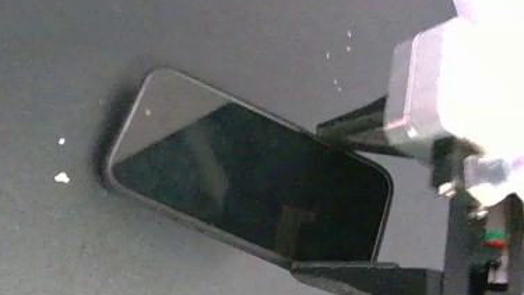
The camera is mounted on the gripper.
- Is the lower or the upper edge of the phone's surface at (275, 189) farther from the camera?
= the upper edge
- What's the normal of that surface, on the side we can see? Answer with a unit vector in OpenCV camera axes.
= (0.21, -0.34, -0.92)
